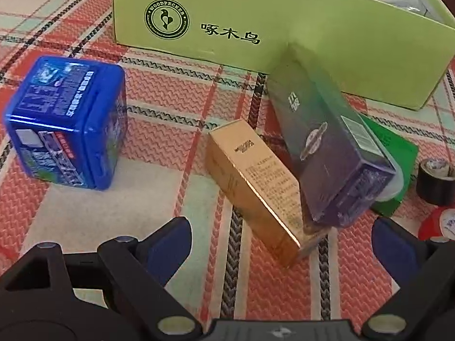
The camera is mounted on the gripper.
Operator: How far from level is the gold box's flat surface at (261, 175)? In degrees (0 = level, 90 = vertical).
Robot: 3 deg
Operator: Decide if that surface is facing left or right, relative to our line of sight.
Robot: right
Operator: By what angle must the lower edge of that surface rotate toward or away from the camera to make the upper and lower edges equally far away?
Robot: turn it 34 deg away from the camera
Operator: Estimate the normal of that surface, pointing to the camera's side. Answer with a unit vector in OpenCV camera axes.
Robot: (0.10, -0.56, -0.82)
